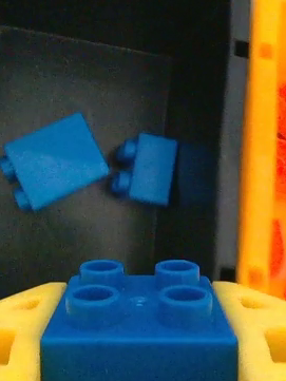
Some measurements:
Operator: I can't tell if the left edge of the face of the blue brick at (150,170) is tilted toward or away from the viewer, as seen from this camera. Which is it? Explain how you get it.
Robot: Normal (right, down, forward): x=0.23, y=-0.07, z=-0.97
Result: Toward.
